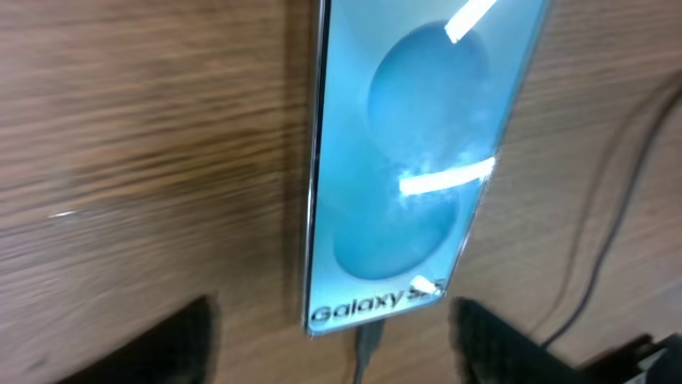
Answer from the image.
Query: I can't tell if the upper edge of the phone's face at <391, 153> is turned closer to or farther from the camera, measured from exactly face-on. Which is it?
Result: Closer to the camera.
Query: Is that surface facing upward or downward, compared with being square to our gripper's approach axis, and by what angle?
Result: 8° downward.
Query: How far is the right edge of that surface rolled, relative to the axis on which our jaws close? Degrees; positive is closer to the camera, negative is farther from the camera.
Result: -21
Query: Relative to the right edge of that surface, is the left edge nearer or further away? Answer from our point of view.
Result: Nearer.
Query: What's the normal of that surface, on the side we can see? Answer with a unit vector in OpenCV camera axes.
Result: x=0.35, y=0.52, z=-0.78
